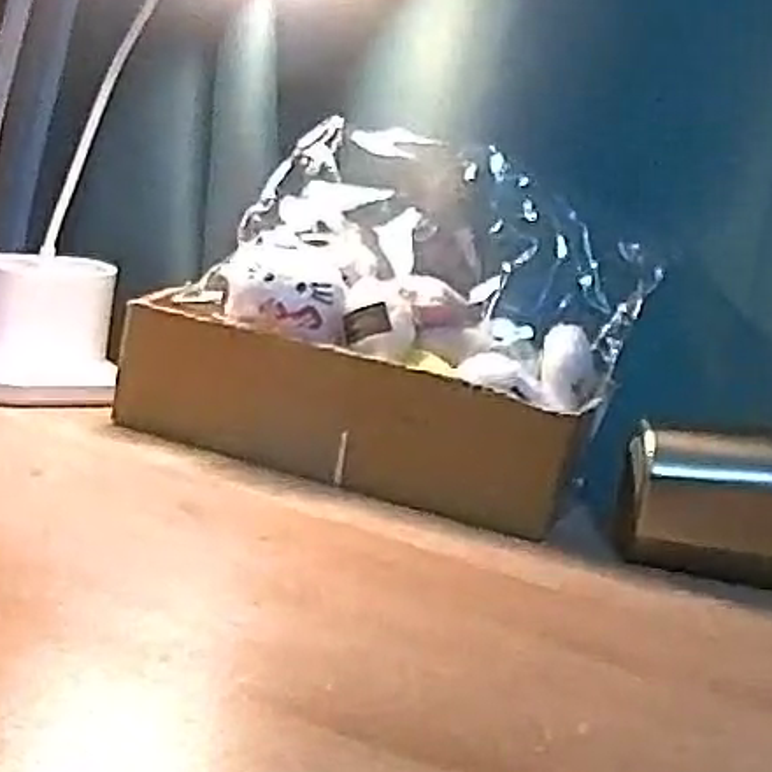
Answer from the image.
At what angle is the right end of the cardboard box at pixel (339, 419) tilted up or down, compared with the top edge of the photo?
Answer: down by 16°
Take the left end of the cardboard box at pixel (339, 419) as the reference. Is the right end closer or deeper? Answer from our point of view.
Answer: closer
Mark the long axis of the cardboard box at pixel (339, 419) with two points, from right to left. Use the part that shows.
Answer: (569, 489) and (111, 354)
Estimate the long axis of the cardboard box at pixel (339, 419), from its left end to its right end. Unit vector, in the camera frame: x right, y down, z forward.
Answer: x=0.92, y=0.28, z=-0.29
